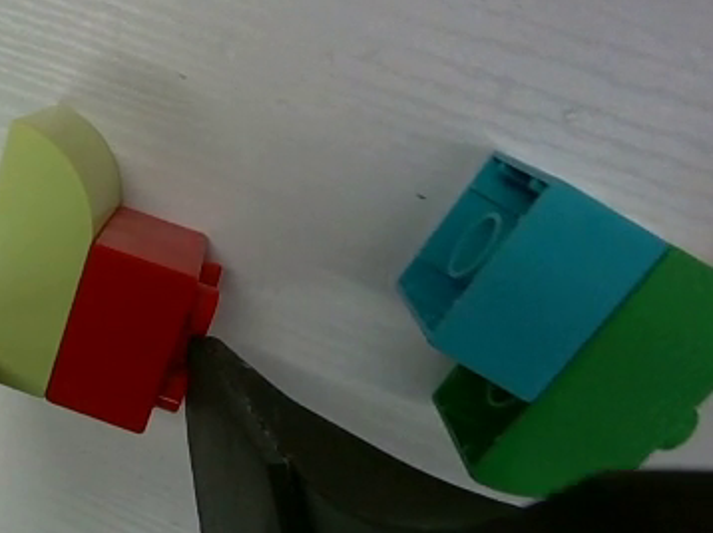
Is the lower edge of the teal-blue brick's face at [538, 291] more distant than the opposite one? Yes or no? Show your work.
Normal (right, down, forward): [0.10, 0.27, -0.96]
Result: yes
